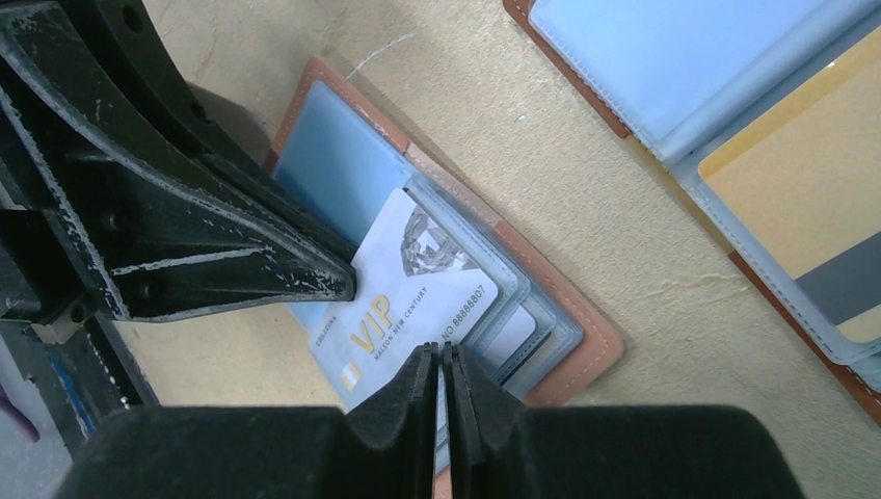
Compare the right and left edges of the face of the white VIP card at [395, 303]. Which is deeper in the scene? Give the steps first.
Normal (right, down, forward): (-0.53, 0.07, -0.84)
Result: Left.
